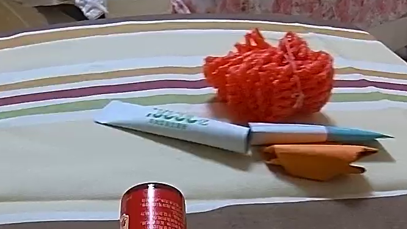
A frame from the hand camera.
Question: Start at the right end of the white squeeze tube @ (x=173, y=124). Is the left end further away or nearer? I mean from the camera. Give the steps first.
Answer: Ends: left (x=96, y=109); right (x=249, y=142)
Axis, right to left (right, down, forward): (-0.89, -0.18, 0.42)
Result: Further away.

